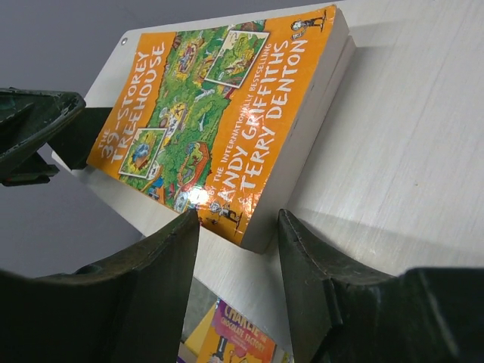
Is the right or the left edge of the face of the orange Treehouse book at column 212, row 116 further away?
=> The left edge
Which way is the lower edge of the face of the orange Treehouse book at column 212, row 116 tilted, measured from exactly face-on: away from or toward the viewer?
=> Toward the viewer
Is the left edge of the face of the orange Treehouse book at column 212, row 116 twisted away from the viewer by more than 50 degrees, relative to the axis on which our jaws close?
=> No
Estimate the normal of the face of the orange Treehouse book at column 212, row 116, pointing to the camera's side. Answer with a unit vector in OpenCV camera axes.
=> x=-0.60, y=-0.33, z=-0.73
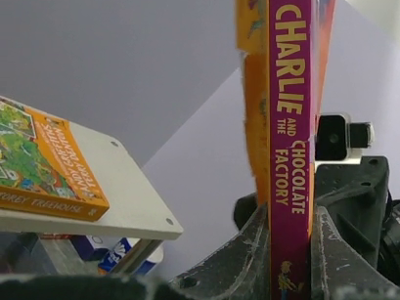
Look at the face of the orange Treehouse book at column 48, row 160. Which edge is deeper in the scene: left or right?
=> The right edge
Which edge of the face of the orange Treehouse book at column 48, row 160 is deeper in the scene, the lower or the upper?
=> The upper edge
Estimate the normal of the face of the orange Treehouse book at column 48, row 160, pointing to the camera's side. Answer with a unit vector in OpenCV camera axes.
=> x=0.67, y=-0.70, z=-0.24
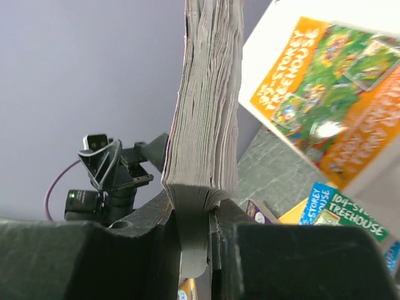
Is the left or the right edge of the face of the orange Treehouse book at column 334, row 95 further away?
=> The left edge
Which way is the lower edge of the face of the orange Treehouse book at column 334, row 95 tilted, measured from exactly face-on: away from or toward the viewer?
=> Toward the viewer
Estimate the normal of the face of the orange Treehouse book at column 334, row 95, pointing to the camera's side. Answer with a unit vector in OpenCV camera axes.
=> x=-0.82, y=-0.31, z=-0.48
